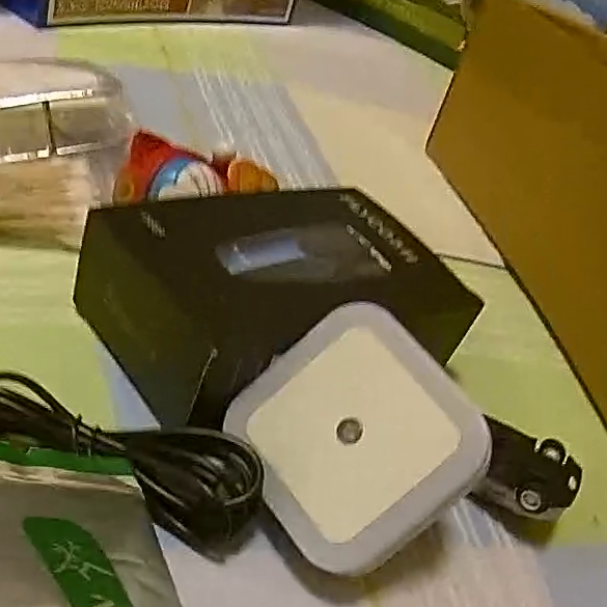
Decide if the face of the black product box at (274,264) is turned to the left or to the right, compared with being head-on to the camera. Right.
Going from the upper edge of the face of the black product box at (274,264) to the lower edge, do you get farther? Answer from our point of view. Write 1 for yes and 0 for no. 0
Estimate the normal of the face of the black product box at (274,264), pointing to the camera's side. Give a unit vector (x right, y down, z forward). (0.33, -0.75, -0.57)
